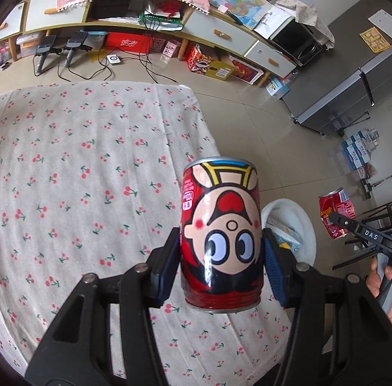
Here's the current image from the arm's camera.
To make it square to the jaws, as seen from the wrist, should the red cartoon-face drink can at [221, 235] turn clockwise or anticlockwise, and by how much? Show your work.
Ends: upper [219, 157]; lower [223, 312]
Axis, lower to upper (right, down, forward): x=0.01, y=-0.96, z=0.26
Fingers: x=0.12, y=-0.30, z=0.95
Result: turn it 2 deg clockwise
